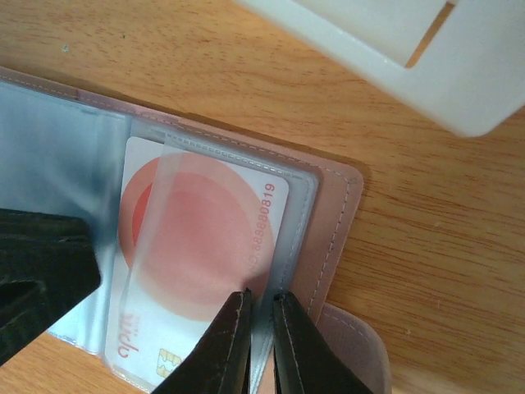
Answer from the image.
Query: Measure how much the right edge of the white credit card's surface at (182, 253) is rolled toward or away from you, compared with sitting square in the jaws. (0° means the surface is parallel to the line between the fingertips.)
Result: Toward me by 19 deg.
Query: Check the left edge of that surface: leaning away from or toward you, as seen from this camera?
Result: Away from me.
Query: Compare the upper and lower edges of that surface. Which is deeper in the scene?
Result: The lower edge.
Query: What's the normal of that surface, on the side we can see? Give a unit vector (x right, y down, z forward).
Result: x=-0.32, y=0.17, z=-0.93
